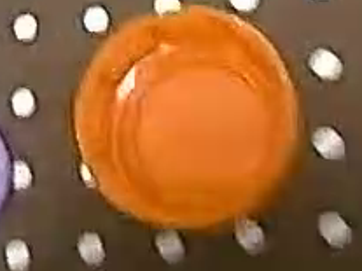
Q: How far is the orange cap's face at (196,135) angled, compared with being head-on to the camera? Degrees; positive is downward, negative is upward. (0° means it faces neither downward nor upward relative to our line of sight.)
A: -5
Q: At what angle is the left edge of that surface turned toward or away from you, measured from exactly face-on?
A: away by 12°
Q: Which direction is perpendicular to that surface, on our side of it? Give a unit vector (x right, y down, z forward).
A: (-0.22, -0.08, -0.97)
